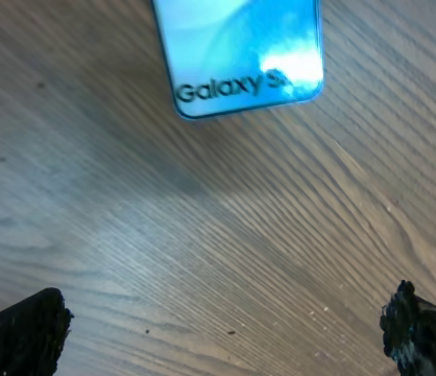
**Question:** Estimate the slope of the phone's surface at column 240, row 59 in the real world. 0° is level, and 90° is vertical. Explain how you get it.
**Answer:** Normal (right, down, forward): [0.01, 0.43, -0.90]
Up: [0.02, 0.42, -0.91]
Result: 1 degree

